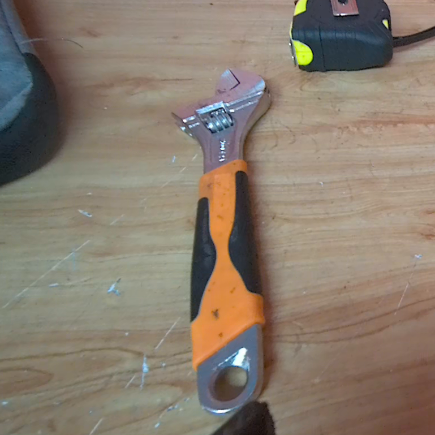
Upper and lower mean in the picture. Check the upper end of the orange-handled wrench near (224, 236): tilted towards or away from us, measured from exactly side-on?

Away from us.

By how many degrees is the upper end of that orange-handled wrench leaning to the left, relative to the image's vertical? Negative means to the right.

2

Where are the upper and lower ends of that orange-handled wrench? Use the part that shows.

(219, 66) and (230, 411)

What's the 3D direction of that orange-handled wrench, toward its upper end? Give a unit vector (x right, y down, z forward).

(-0.02, -0.77, 0.64)

